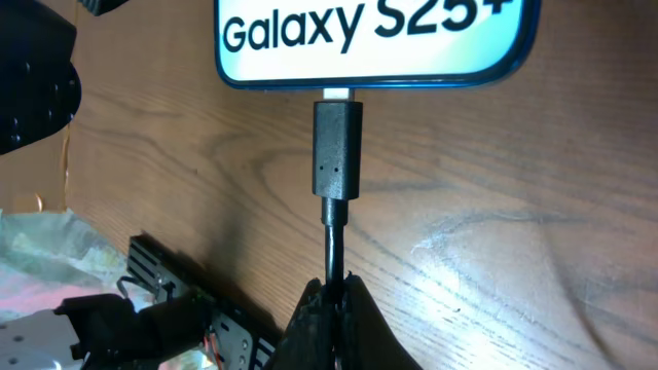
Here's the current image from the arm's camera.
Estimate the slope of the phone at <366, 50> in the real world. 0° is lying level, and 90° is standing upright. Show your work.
Ends: right <533, 46>; left <215, 54>
Axis, left to right (right, down, forward): (0.90, 0.15, -0.42)
Up: (-0.57, 0.03, -0.82)
Result: 10°.
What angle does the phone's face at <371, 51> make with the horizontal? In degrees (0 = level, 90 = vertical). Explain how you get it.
Normal (right, down, forward): (-0.44, 0.16, -0.88)
Up: (-0.57, 0.03, -0.82)
Result: 12°.
